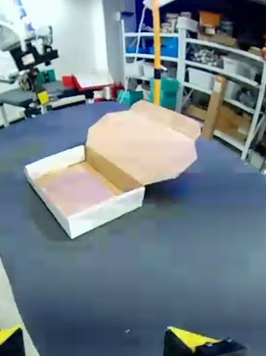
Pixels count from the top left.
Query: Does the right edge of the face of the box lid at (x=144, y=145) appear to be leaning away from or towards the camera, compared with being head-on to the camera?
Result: towards
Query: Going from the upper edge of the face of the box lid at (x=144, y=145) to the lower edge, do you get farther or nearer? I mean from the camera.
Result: nearer
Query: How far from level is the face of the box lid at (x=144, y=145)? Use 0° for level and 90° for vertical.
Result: 27 degrees
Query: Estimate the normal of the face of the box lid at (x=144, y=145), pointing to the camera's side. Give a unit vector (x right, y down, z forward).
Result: (-0.28, -0.59, -0.76)
